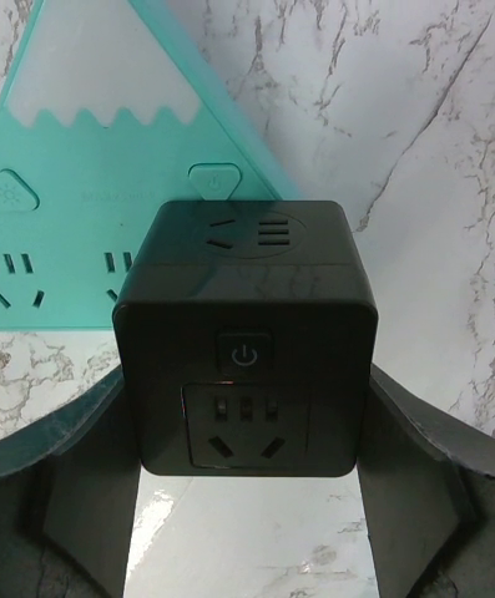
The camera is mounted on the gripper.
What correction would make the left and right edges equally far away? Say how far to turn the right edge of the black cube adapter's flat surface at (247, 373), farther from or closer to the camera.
Turn it farther from the camera by 2°.
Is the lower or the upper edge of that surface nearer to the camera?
Upper.
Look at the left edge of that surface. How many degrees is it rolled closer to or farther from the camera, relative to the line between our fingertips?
Farther by 1°.
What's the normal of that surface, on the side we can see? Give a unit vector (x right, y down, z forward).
(-0.02, 0.52, -0.85)
